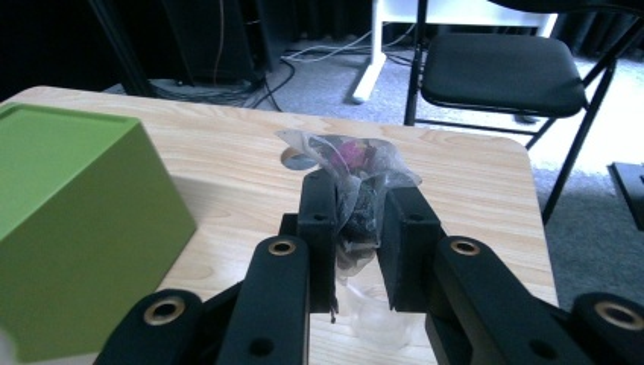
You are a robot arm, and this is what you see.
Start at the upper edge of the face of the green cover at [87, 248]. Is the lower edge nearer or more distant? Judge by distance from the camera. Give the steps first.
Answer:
Normal (right, down, forward): (0.96, 0.14, -0.24)
Result: More distant
